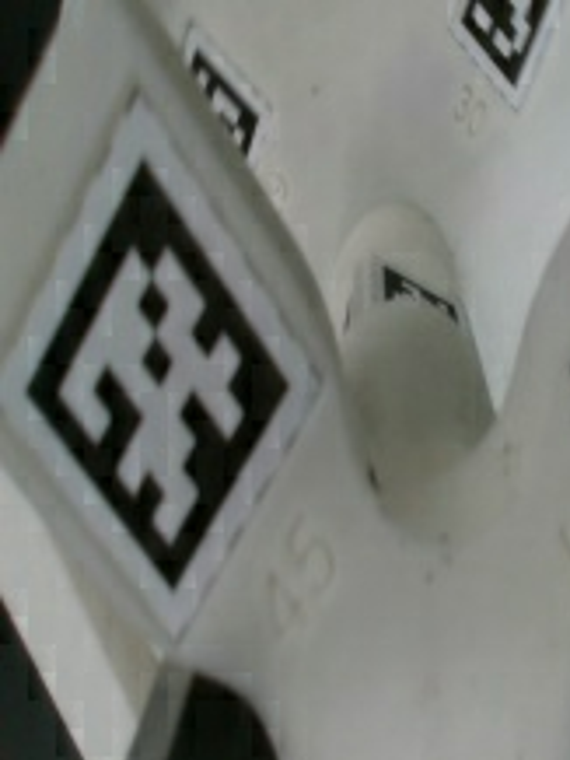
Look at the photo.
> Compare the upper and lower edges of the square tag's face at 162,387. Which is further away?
the lower edge
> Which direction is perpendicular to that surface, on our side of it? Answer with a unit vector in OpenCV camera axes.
[-0.06, 0.36, -0.93]
